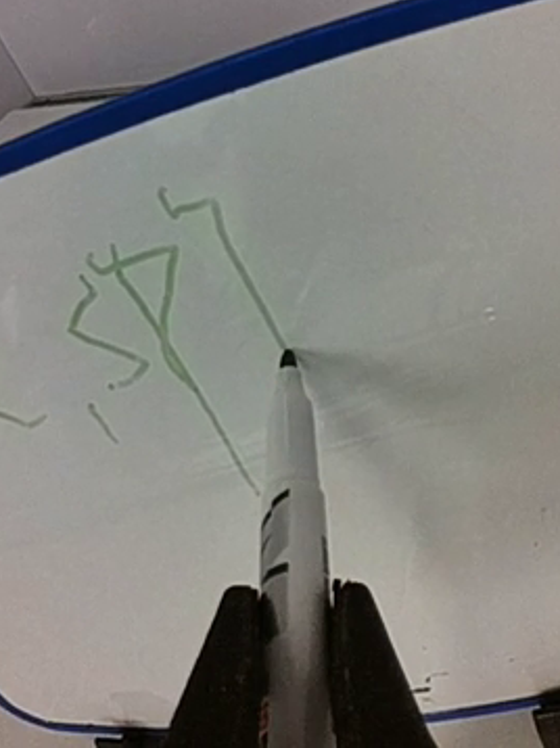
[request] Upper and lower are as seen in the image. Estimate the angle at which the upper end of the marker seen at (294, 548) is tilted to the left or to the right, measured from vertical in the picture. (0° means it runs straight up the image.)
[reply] 2 degrees to the left
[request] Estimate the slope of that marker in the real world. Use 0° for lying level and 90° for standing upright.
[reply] 21 degrees
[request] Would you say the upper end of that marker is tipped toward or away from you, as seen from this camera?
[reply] away from me
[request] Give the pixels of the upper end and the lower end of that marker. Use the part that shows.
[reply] (287, 350) and (302, 747)
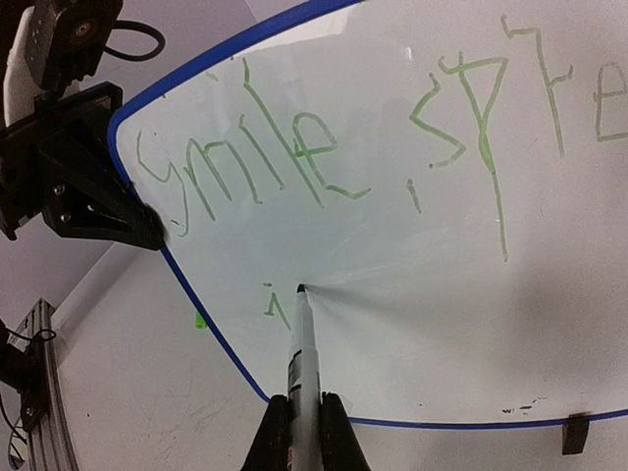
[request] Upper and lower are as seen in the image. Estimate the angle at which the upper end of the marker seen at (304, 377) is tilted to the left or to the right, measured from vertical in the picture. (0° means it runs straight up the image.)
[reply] 0 degrees
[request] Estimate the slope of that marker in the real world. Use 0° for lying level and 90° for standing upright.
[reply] 17 degrees
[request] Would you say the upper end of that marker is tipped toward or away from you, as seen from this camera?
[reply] away from me
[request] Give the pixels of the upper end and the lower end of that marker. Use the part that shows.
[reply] (303, 285) and (304, 470)
